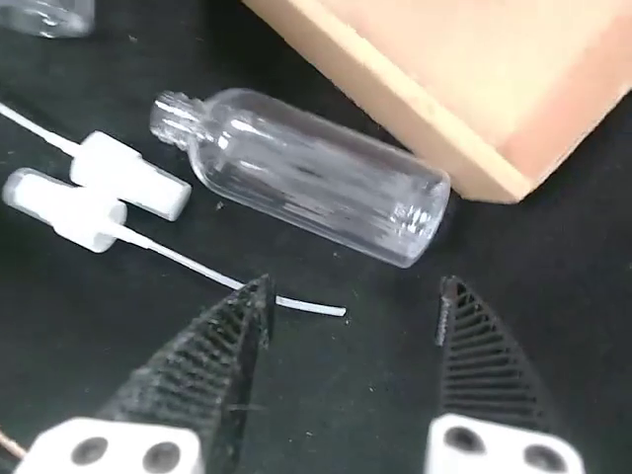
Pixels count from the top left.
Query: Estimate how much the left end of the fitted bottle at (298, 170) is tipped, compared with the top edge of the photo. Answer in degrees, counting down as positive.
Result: -24
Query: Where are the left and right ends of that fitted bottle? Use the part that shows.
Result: (153, 106) and (436, 230)
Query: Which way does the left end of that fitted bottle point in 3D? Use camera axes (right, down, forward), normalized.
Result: (-0.92, -0.39, -0.06)
